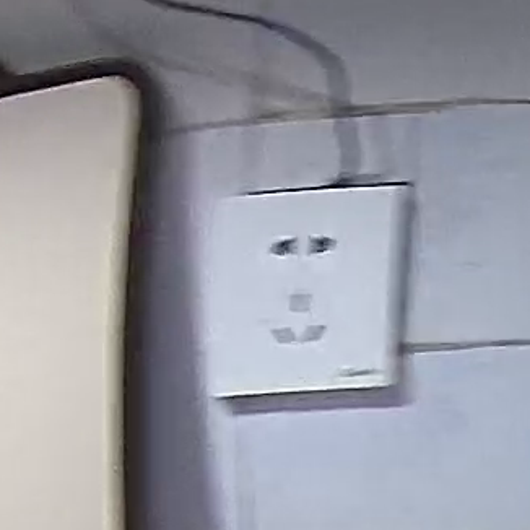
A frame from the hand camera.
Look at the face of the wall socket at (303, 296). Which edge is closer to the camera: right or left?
right
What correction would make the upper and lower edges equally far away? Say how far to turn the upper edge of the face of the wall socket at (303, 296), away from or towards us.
turn it 4 deg away from us
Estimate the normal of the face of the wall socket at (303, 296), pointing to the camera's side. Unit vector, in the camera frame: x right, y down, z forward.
[-0.26, 0.04, -0.97]
